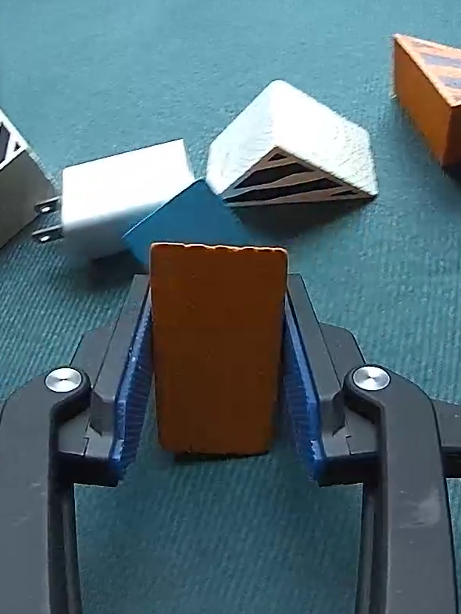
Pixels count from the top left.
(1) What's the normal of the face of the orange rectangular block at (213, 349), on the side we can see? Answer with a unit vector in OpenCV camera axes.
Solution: (0.01, 0.37, -0.93)
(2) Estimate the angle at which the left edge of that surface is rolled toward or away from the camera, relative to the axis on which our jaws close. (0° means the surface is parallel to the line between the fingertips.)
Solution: Away from the camera by 1 deg.
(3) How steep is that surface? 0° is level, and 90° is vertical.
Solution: 46 deg.
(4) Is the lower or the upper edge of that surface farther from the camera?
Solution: The lower edge.
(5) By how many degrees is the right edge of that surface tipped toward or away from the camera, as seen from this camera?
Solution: Toward the camera by 2 deg.
